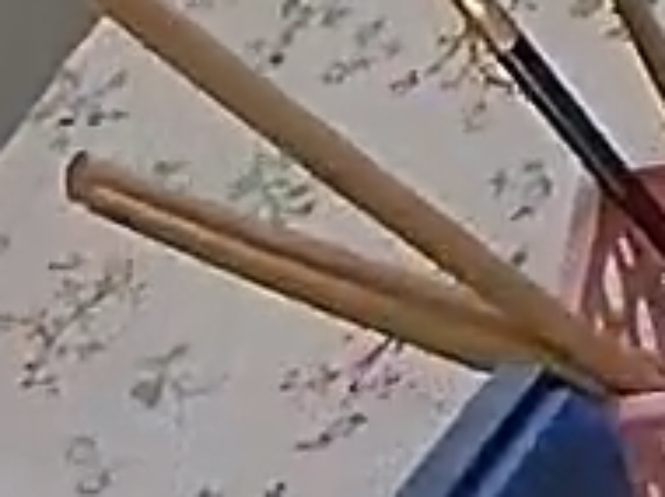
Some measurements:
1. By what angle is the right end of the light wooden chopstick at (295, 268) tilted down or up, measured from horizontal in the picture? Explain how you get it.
Ends: right (531, 352); left (65, 176)
Result: Down by 21°
